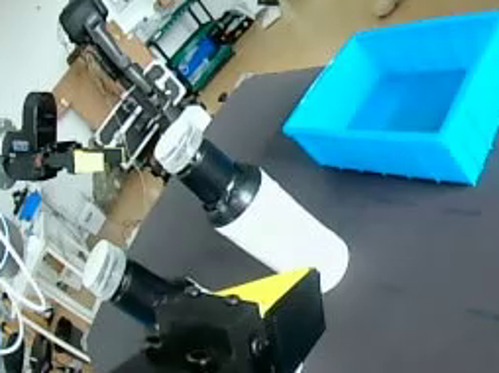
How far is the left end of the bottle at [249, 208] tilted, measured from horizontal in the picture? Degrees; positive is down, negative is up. -36
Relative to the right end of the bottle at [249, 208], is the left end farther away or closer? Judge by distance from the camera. Closer
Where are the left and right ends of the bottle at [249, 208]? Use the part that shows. [160, 136] and [345, 272]
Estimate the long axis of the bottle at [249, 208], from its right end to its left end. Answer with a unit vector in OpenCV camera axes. [-0.75, -0.55, -0.36]
